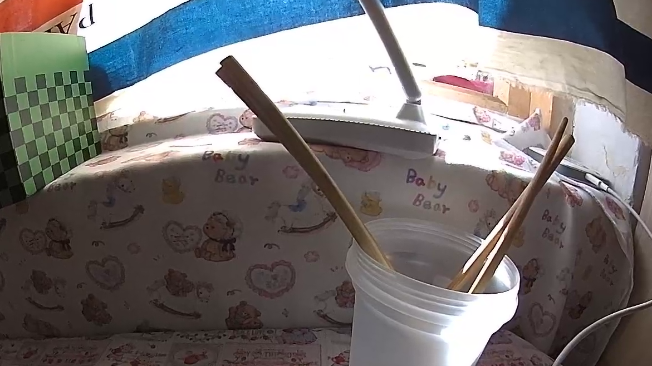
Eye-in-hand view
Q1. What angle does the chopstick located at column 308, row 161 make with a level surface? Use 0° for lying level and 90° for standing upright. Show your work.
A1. Ends: lower column 387, row 272; upper column 220, row 61
Axis, upper to lower (right, down, forward): (0.57, 0.80, 0.18)
Up: (0.03, -0.97, -0.24)
Result: 53 degrees

